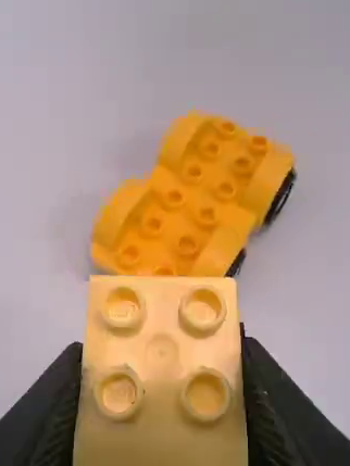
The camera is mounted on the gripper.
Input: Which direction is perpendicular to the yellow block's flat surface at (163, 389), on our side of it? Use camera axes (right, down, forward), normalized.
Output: (0.02, -0.37, -0.93)
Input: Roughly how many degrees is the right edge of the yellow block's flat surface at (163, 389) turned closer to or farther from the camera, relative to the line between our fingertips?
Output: 0 degrees
